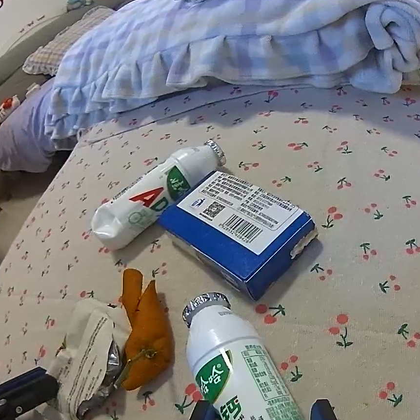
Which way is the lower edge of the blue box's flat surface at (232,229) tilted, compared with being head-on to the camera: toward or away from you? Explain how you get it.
Normal (right, down, forward): [-0.36, -0.65, -0.66]
Result: toward me
